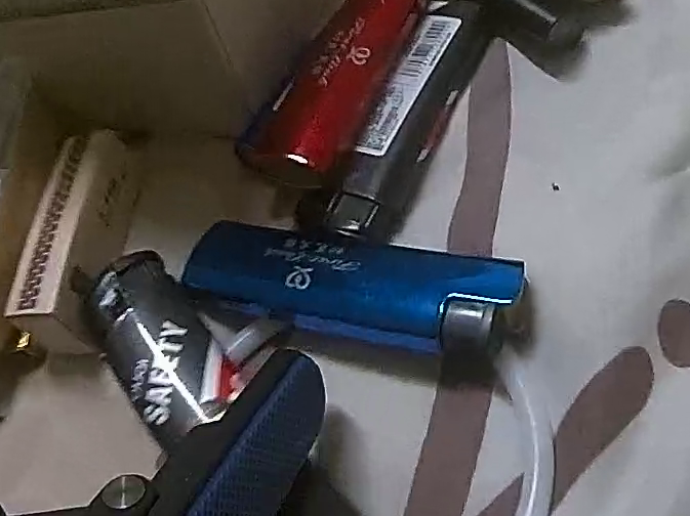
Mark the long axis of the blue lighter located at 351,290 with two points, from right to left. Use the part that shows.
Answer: 520,321 and 186,251
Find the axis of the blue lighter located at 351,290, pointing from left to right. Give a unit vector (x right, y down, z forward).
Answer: x=0.88, y=0.16, z=-0.46
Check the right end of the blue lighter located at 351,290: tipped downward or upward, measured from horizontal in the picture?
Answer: Downward.
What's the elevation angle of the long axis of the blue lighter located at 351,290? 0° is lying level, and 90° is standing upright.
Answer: 2°.
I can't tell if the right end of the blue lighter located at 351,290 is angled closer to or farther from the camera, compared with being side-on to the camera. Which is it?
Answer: Closer to the camera.
